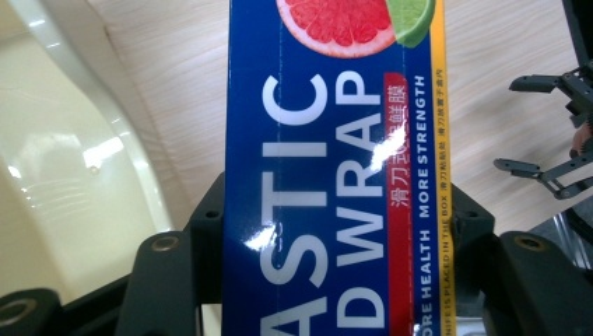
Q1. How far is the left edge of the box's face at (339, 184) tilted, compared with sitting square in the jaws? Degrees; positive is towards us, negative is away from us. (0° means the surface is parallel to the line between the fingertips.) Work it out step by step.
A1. Normal (right, down, forward): (0.03, -0.06, -1.00)
Line between the fingertips: (1.00, 0.01, 0.00)
Result: 2

